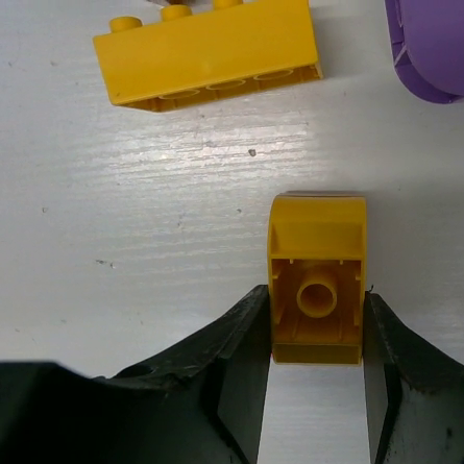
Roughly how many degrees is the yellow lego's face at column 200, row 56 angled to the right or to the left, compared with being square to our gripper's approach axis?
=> To the left by 2°
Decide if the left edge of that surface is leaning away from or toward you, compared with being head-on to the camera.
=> Away from me
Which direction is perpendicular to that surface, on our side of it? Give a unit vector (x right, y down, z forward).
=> (-0.27, 0.19, -0.94)
